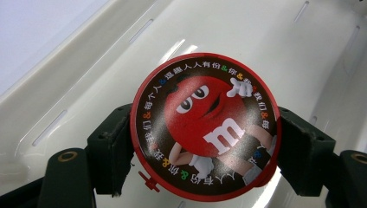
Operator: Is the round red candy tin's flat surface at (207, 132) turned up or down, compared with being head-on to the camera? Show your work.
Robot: Normal (right, down, forward): [0.06, -0.31, -0.95]
Result: Up
